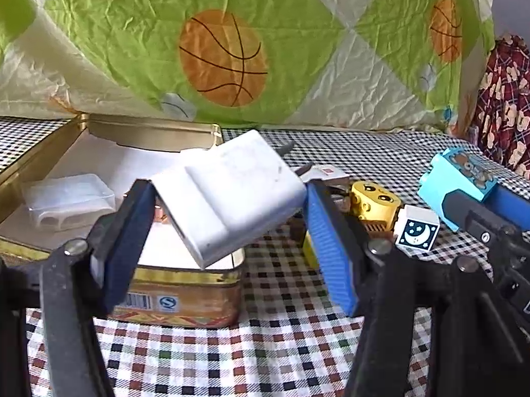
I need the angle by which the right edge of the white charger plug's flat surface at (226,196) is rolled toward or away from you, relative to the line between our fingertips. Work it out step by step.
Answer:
Normal (right, down, forward): (0.17, -0.46, -0.87)
Line between the fingertips: (0.99, -0.02, 0.13)
Result: away from me by 4 deg
